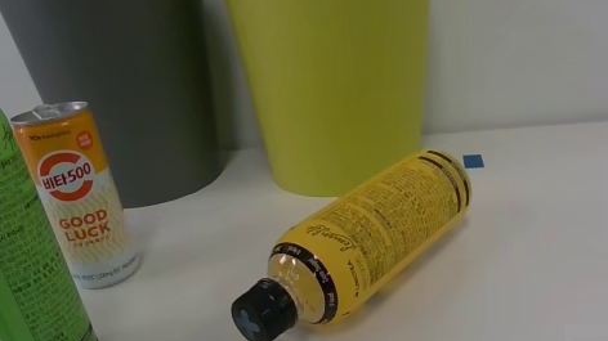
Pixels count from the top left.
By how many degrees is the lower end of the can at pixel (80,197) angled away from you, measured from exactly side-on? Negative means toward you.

19

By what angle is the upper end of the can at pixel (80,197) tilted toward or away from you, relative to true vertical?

0 deg

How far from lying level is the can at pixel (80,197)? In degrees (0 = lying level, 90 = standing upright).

88 deg

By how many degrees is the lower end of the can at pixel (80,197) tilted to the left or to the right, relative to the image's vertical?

To the right by 18 deg

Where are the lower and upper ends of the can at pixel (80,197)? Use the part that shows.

(109,285) and (49,103)

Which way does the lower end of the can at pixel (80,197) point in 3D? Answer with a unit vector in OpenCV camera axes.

(0.10, 0.94, 0.34)

